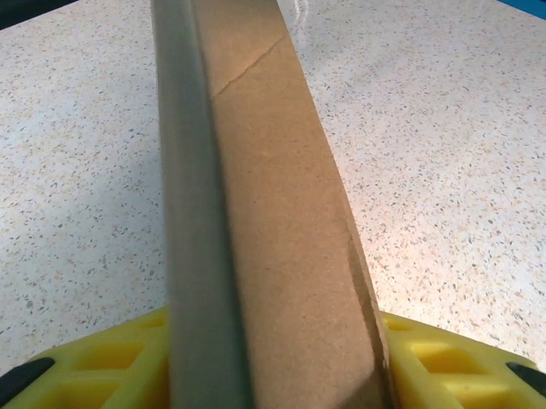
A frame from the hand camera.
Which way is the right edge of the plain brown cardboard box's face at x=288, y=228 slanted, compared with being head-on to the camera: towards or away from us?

away

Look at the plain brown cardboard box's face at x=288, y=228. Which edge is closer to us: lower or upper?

lower

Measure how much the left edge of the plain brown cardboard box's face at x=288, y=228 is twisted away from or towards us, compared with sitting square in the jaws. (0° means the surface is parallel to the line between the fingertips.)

17 degrees towards

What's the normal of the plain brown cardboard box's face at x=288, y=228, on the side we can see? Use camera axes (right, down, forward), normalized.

x=0.28, y=-0.43, z=-0.86

